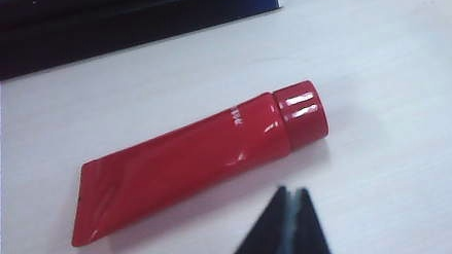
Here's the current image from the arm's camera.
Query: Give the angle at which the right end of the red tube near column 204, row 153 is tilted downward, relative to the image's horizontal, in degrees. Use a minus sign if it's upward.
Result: -23
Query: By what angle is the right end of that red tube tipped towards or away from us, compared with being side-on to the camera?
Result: towards by 5 degrees
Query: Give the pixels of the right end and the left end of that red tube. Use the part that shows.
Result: column 321, row 104 and column 62, row 212
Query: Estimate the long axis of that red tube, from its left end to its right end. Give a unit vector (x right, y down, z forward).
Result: (0.93, -0.36, -0.02)
